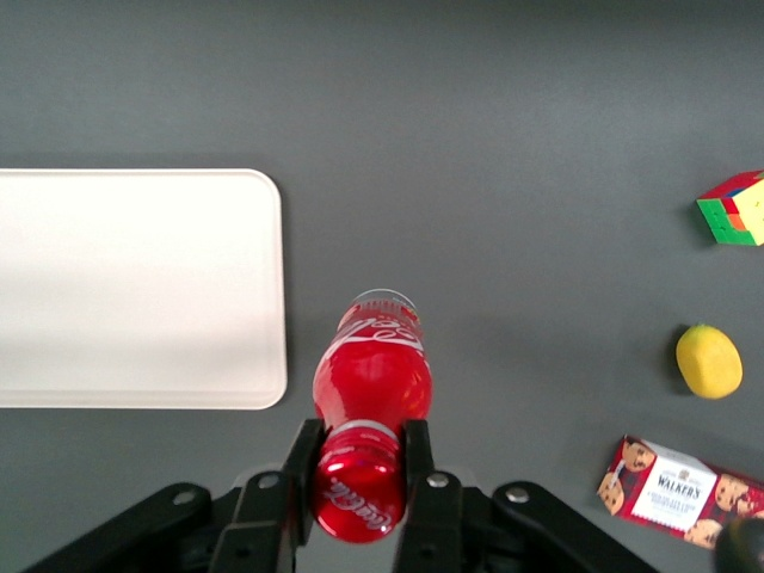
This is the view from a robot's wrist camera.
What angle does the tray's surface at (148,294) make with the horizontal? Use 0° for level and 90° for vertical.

0 degrees.

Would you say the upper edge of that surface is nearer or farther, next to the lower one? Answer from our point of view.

Nearer.

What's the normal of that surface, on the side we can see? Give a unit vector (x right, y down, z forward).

(0.00, 0.14, -0.99)

